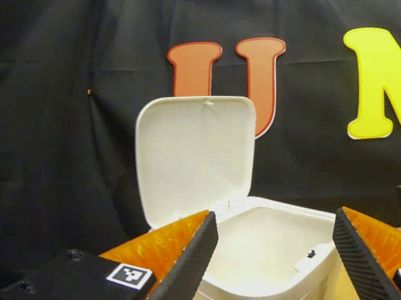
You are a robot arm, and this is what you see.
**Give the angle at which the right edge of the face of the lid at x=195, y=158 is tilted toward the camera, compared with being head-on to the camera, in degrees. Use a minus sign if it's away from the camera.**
-40

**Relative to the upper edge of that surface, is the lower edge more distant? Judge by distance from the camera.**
yes

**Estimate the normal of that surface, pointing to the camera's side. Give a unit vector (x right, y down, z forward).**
x=0.63, y=0.26, z=-0.73

